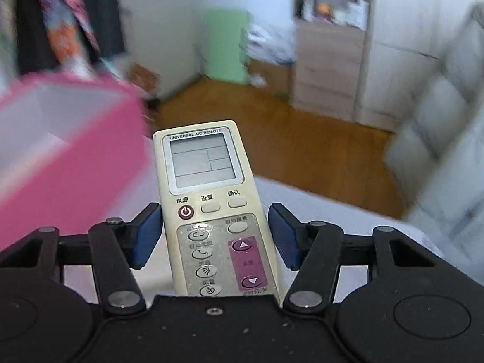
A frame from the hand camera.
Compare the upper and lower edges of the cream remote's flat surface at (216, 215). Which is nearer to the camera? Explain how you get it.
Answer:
Normal (right, down, forward): [0.05, -0.37, -0.93]
Result: lower
